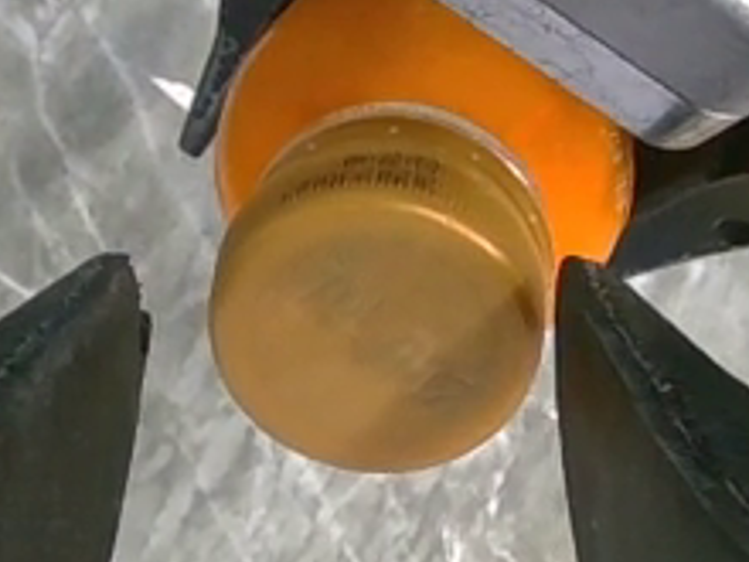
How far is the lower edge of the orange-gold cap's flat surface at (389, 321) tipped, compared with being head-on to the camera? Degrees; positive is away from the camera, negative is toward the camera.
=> 33
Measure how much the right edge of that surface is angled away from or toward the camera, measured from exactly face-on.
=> toward the camera by 9°
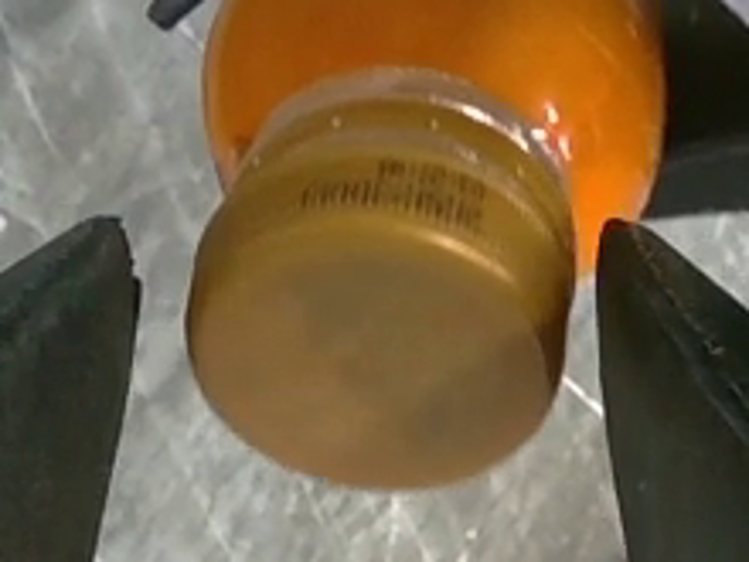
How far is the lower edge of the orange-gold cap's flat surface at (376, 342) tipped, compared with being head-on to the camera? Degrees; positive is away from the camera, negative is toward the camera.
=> 42
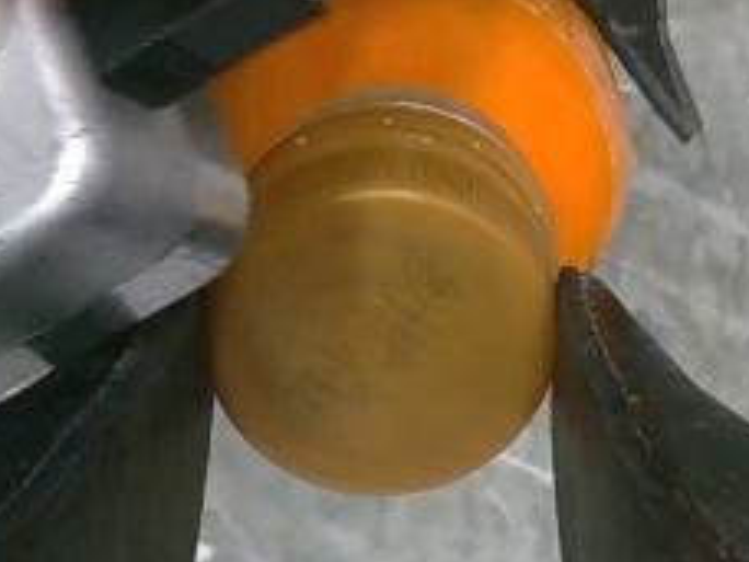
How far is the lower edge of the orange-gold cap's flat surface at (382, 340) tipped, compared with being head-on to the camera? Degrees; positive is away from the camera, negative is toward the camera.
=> 28
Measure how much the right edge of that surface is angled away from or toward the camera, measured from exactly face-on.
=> toward the camera by 1°
